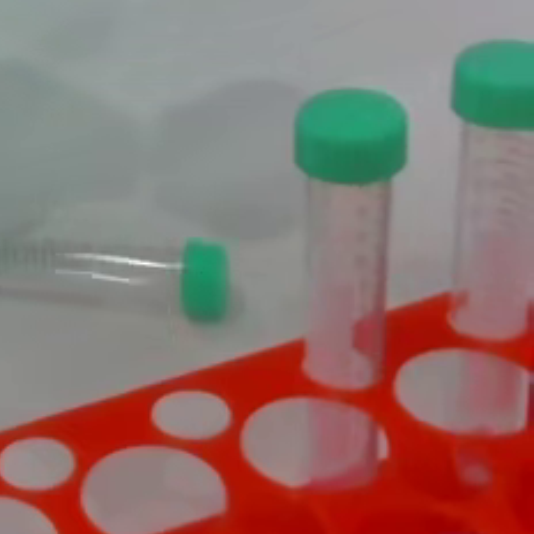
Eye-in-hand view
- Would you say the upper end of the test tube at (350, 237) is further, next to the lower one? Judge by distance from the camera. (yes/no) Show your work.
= Ends: upper (360, 90); lower (341, 387)
Axis, lower to upper (right, down, forward): (0.03, -0.74, -0.67)
Result: No.
